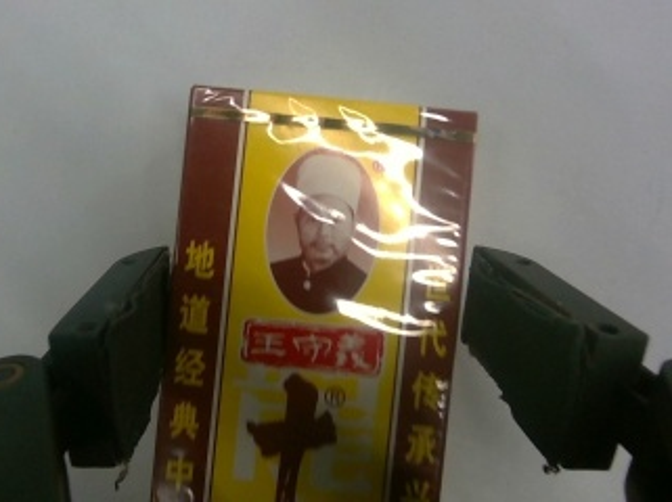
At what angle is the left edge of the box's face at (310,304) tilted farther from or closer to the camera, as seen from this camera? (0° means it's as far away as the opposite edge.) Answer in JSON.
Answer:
{"direction": "closer", "degrees": 2}
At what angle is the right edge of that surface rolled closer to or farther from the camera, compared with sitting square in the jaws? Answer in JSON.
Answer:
{"direction": "closer", "degrees": 2}
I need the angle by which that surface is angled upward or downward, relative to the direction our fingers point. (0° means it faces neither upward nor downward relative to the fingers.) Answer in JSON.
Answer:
{"direction": "up", "degrees": 18}
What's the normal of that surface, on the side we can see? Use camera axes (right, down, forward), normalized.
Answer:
x=0.09, y=0.01, z=-1.00
